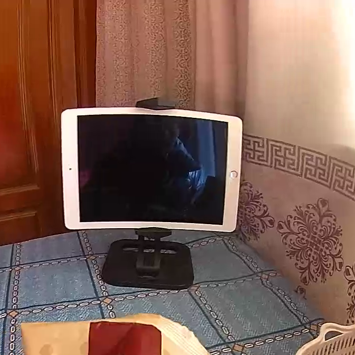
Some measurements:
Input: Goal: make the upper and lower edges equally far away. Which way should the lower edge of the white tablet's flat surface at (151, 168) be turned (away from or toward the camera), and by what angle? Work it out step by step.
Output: Normal (right, down, forward): (0.18, 0.05, -0.98)
Result: turn it 1° toward the camera
